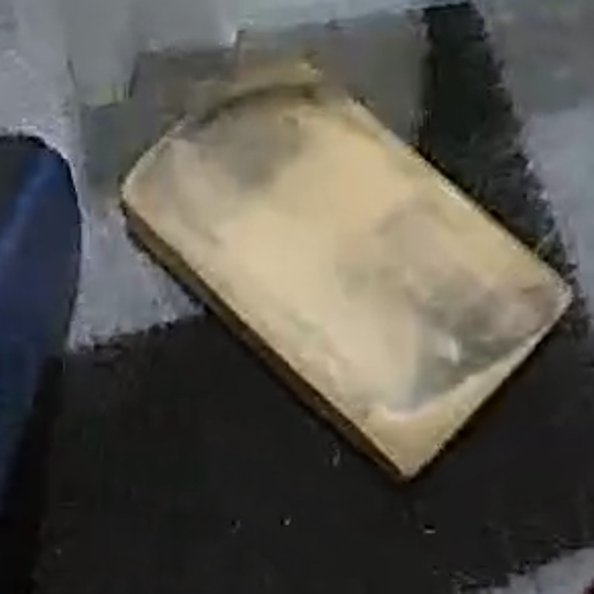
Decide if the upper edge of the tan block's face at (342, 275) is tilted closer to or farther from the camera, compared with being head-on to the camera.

farther from the camera

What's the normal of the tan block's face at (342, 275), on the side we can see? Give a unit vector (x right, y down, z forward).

[0.07, -0.17, -0.98]

